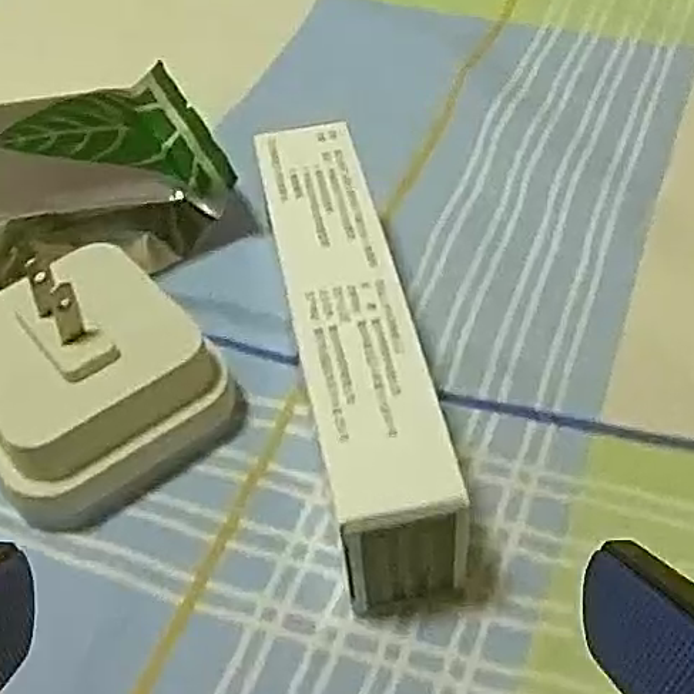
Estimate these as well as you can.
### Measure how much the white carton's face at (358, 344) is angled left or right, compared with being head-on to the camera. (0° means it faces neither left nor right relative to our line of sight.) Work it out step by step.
Normal (right, down, forward): (-0.05, -0.65, -0.76)
Result: left by 3°

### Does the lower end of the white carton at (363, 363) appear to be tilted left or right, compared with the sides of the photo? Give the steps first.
Ends: lower (423, 603); upper (300, 124)
Result: right

